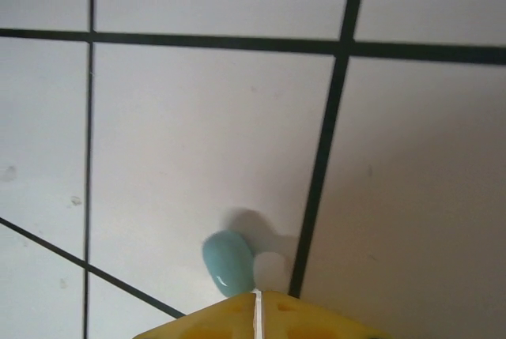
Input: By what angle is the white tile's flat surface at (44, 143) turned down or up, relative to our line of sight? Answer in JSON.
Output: {"direction": "down", "degrees": 6}
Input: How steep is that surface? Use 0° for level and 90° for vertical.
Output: 0°.
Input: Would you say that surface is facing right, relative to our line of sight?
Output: No.
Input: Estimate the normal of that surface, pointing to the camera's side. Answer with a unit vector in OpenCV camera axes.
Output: (-0.46, 0.09, -0.88)
